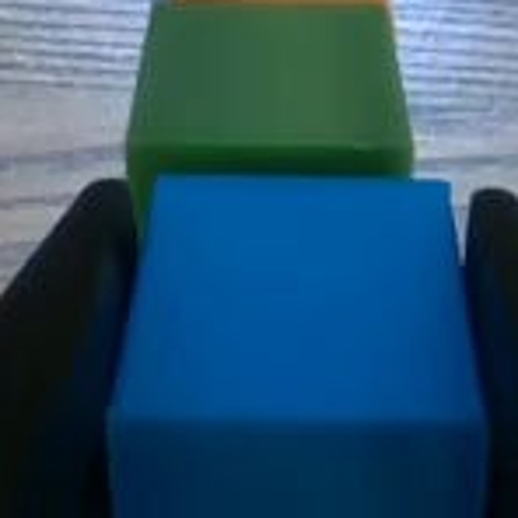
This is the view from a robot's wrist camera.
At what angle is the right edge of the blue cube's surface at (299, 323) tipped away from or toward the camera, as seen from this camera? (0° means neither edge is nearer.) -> 2° away
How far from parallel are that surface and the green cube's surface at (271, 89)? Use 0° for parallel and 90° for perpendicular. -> 0°
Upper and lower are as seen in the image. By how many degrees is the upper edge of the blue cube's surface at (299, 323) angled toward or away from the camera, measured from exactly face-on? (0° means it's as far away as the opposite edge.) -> 41° away
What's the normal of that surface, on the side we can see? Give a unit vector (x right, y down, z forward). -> [0.00, -0.70, -0.72]
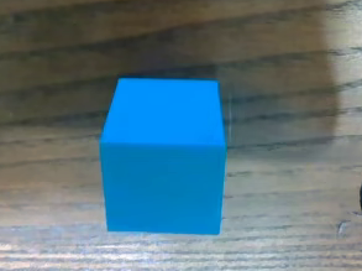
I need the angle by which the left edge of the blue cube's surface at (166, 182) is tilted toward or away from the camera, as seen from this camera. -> 4° away
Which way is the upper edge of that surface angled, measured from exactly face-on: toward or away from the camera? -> Toward
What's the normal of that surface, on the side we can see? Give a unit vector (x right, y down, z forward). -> [-0.02, 0.56, -0.83]
